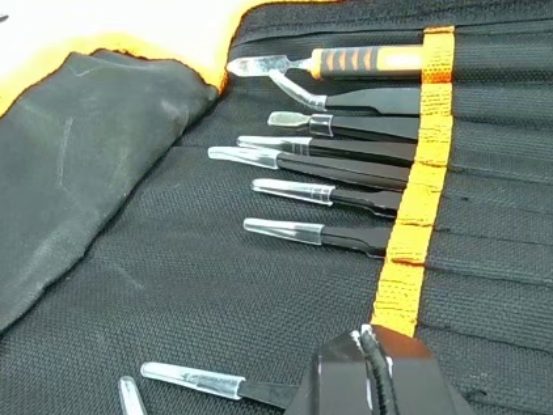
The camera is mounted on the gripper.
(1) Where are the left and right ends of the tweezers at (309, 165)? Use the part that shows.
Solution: (209, 149) and (407, 181)
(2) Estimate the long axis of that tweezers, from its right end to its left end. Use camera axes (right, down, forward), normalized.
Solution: [-0.91, -0.17, 0.39]
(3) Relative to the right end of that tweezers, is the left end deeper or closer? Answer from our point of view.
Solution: Deeper.
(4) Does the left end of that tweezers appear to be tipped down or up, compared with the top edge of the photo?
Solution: Up.
